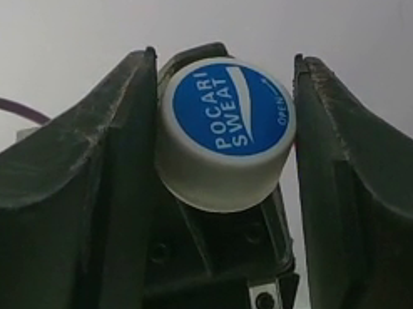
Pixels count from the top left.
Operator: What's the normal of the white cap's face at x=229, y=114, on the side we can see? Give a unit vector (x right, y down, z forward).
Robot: [0.08, -0.54, -0.84]
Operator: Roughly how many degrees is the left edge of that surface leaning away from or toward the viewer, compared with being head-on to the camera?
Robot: 7° toward
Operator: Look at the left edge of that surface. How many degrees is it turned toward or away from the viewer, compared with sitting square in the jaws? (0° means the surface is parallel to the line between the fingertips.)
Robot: 6° toward
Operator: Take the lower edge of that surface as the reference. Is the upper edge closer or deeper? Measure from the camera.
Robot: deeper
